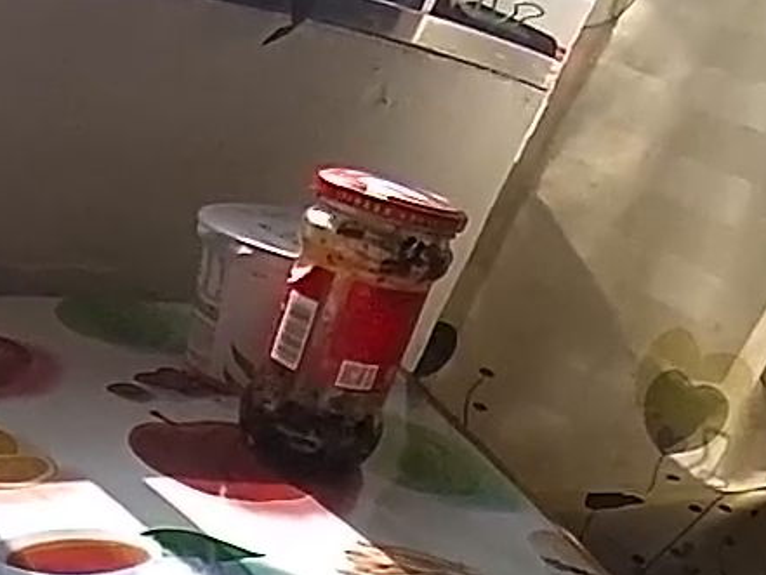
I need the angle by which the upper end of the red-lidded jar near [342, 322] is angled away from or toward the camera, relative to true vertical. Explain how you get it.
Ends: upper [389, 178]; lower [298, 469]
Axis, lower to upper (right, down, forward): [0.28, -0.94, -0.21]
Up: [0.32, -0.92, -0.23]
Result: away from the camera by 2°
